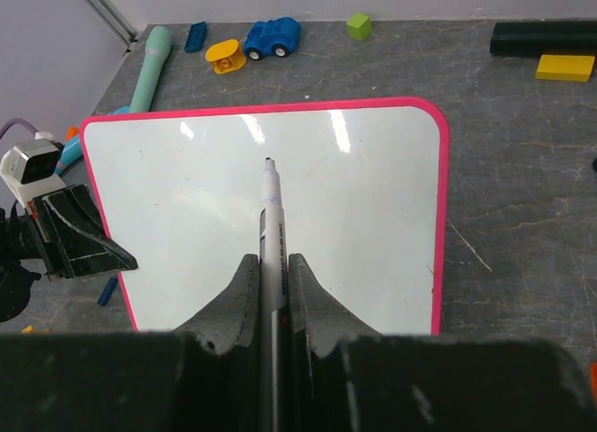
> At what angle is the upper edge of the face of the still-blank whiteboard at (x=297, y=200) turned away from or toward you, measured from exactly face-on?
21° toward
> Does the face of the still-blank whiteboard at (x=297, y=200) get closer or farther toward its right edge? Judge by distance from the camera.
closer
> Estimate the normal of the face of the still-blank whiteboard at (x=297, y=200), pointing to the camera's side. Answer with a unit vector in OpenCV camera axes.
x=-0.41, y=0.37, z=-0.84
